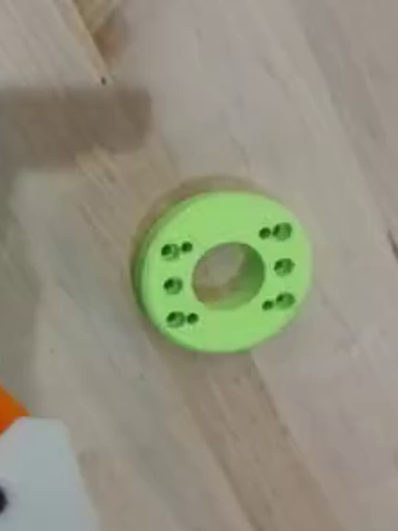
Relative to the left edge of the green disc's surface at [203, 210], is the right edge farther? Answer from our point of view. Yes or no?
Yes.
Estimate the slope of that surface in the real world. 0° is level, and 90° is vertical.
1°.
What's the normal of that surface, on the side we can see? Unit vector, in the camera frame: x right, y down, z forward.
[0.37, 0.20, -0.91]
